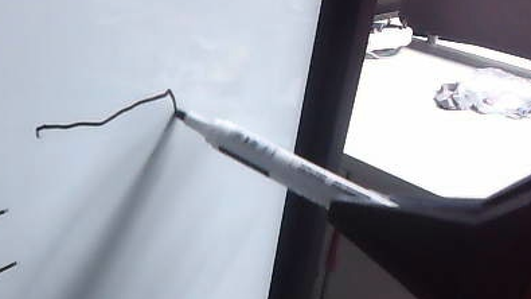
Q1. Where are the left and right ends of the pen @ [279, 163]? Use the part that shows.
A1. [174, 113] and [390, 215]

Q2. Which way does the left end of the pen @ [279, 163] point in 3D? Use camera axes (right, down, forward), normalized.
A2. [-0.84, -0.40, 0.38]

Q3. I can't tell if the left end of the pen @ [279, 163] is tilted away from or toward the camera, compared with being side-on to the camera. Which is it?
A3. away

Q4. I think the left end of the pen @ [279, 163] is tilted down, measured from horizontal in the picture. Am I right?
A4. nope

